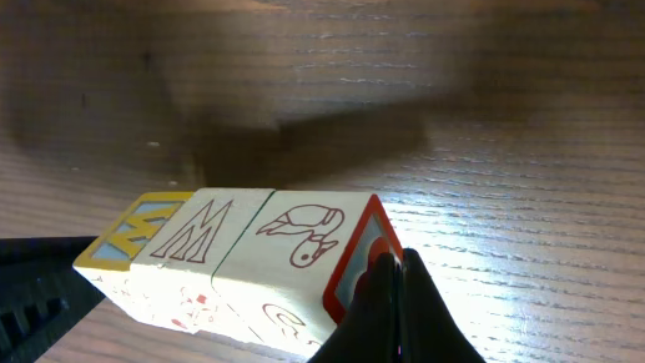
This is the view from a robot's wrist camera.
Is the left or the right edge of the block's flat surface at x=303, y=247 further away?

Left.

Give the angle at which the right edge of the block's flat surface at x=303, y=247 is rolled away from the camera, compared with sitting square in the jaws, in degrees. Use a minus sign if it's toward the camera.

-14

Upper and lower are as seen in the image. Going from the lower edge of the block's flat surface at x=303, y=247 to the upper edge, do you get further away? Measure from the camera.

Yes.

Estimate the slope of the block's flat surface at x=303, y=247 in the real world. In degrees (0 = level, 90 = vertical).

61°.

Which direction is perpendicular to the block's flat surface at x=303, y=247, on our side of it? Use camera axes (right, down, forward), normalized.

x=-0.33, y=-0.73, z=-0.59

